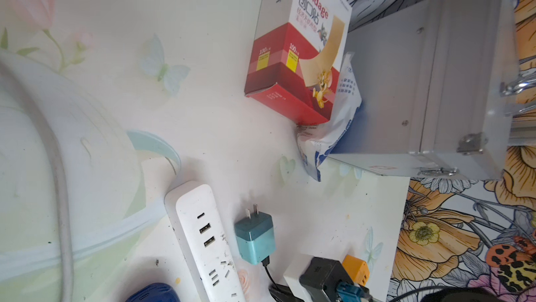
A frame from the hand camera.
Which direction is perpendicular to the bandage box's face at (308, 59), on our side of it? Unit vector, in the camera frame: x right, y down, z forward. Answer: x=0.74, y=0.00, z=-0.68
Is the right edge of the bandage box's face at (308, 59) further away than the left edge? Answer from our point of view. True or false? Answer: true
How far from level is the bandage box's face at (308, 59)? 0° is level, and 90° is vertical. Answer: 0°
